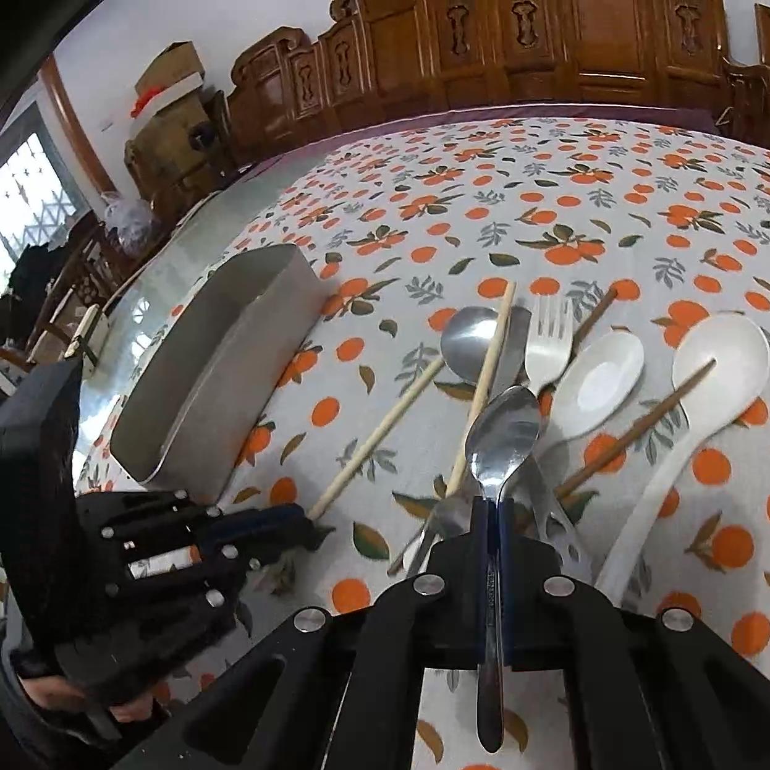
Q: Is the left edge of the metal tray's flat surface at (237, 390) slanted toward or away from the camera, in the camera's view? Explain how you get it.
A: Normal (right, down, forward): [0.82, 0.14, -0.56]
Result: Toward the camera.
